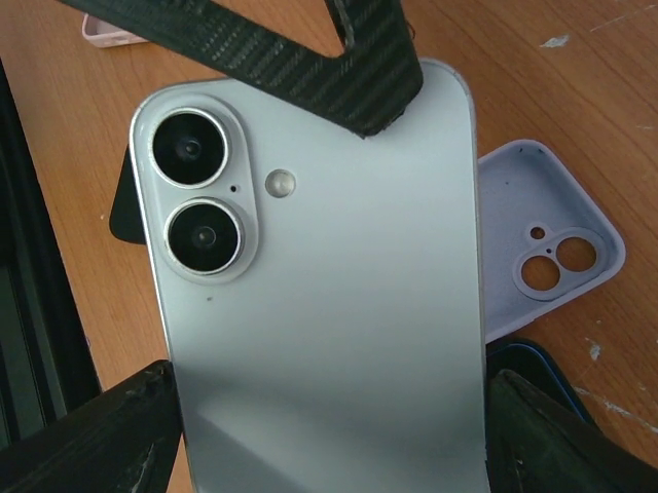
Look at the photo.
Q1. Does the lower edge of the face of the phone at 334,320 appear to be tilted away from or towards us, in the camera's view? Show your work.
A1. Normal (right, down, forward): (0.01, 0.15, -0.99)
Result: away from us

